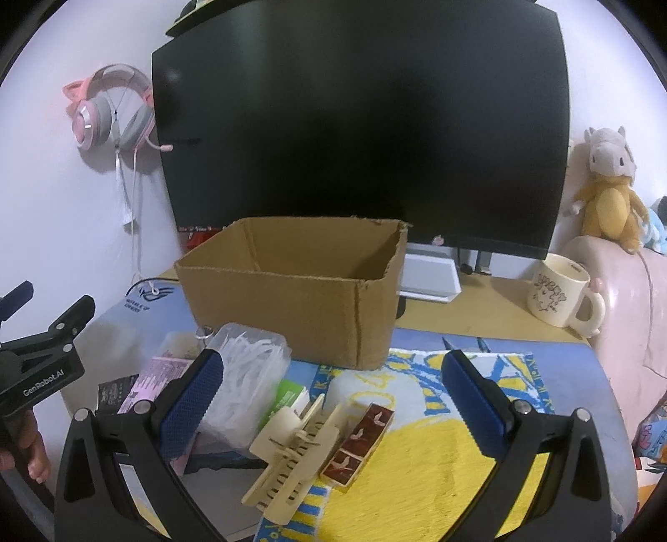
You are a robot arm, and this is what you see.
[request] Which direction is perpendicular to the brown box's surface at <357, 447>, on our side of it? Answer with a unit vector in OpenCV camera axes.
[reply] [-0.01, -0.90, -0.44]
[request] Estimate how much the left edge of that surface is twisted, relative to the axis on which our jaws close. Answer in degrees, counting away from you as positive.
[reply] 1
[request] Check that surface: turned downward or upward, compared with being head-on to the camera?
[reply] up
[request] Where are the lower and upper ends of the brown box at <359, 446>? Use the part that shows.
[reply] <332, 484> and <383, 406>
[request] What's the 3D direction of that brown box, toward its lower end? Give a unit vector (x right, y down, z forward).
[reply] [-0.53, 0.38, -0.76]
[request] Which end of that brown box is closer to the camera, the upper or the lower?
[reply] lower
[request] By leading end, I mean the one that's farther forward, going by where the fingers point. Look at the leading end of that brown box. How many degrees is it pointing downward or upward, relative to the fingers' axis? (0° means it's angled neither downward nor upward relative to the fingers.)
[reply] 13 degrees up
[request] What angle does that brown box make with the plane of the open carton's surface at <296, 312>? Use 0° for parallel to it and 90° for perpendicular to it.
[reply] 73 degrees
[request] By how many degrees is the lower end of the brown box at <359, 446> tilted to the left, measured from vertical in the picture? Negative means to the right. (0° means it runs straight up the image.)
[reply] 33
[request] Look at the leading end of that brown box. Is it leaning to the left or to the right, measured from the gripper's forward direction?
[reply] right
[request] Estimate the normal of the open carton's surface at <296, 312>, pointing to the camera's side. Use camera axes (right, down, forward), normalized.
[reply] [-0.27, 0.49, -0.83]
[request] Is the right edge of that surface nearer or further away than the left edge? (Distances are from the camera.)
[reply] nearer
